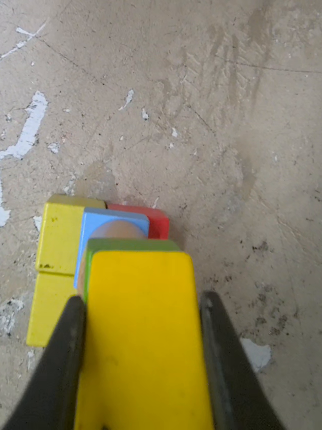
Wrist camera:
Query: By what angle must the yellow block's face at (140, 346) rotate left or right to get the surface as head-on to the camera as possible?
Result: turn it left by 1 degree
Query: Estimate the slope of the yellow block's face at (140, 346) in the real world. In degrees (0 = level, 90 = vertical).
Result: 39 degrees
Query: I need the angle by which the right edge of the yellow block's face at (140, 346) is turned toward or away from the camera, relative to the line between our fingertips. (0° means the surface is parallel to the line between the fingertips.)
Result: 0 degrees
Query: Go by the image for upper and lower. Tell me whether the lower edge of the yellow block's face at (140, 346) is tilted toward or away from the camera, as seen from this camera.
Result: toward
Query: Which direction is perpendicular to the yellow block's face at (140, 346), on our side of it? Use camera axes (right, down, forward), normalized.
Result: x=0.06, y=-0.48, z=-0.88
